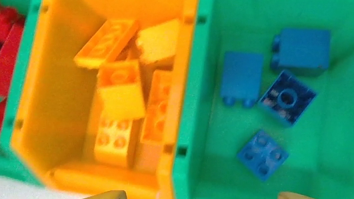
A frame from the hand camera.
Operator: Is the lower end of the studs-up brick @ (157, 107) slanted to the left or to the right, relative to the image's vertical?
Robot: left
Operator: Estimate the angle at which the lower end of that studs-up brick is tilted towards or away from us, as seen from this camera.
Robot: 3° towards
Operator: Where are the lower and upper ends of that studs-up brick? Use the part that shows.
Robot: (150, 143) and (164, 70)
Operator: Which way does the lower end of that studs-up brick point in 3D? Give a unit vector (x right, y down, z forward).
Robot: x=-0.18, y=0.98, z=-0.10
